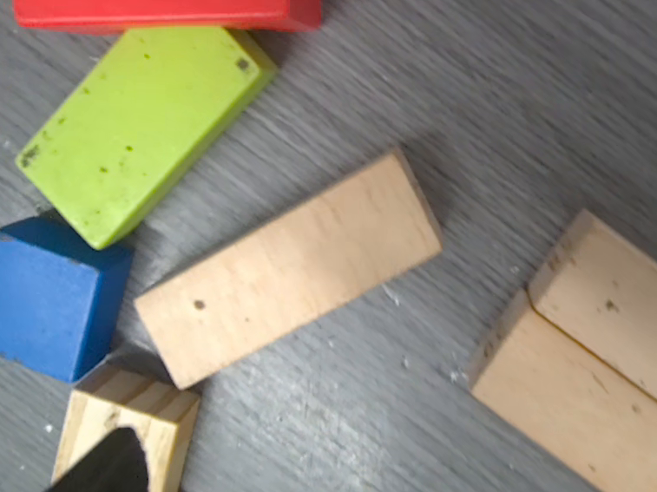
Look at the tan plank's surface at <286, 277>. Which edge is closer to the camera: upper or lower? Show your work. Normal (right, down, forward): [-0.22, 0.30, -0.93]
Result: the upper edge
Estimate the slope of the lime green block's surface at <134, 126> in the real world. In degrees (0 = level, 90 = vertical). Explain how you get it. Normal (right, down, forward): [-0.21, 0.31, -0.93]
Up: [-0.23, 0.29, -0.93]
Result: 2°
